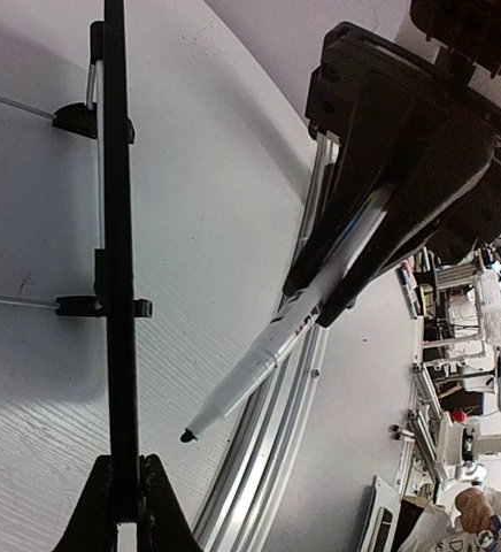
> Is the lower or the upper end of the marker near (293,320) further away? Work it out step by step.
Ends: upper (389,186); lower (183,442)
Axis, lower to upper (right, down, forward): x=0.61, y=-0.65, z=0.44
Result: Upper.
